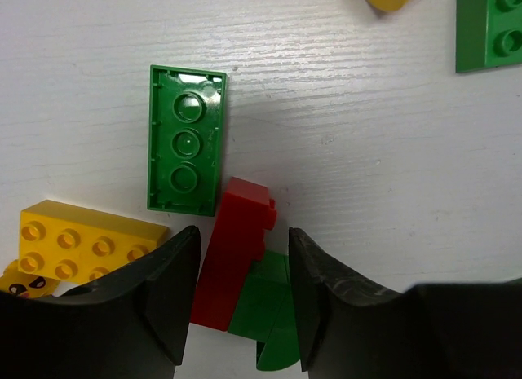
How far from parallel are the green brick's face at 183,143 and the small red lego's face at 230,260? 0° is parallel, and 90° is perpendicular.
4 deg
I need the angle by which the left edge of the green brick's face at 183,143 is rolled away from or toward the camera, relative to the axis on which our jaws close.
0 deg
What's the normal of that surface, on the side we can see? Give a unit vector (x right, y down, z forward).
x=0.01, y=0.25, z=-0.97
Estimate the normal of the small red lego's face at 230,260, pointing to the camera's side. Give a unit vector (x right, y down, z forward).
x=-0.01, y=0.19, z=-0.98
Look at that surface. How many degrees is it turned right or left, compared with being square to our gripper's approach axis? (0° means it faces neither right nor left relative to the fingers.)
1 deg left
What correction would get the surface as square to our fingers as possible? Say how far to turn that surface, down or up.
Turn it 38 deg down
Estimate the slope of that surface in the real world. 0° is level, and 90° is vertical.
3 deg
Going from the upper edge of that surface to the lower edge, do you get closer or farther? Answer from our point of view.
Farther
